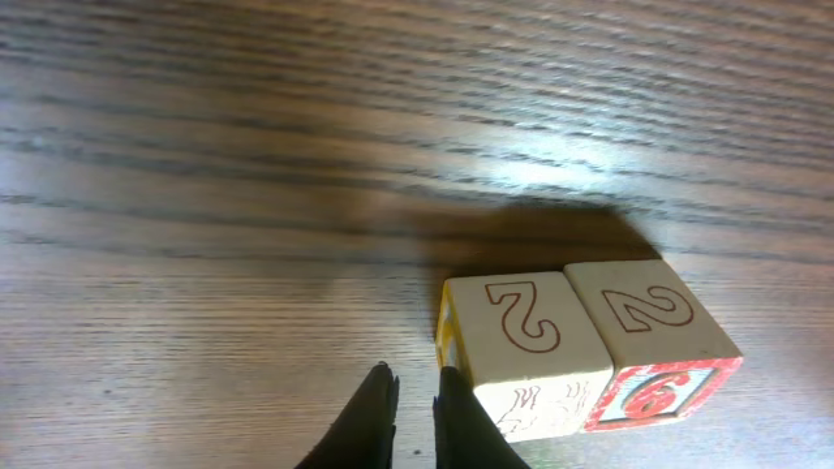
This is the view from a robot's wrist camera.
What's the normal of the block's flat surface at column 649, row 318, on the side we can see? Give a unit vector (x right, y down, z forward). [0.05, -0.78, -0.63]
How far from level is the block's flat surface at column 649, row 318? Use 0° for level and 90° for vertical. 89°
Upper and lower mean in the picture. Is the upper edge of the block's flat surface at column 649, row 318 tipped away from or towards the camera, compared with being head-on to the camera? Away
